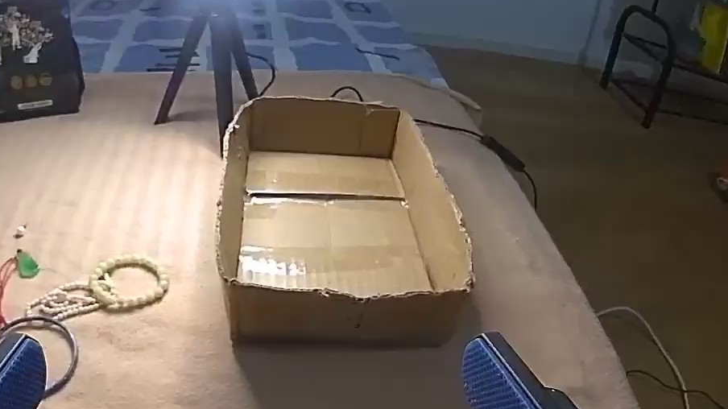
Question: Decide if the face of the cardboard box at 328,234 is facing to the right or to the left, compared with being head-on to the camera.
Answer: right

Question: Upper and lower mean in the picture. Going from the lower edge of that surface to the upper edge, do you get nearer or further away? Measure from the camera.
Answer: further away

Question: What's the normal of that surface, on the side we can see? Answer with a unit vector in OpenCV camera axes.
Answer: x=0.15, y=-0.79, z=-0.60

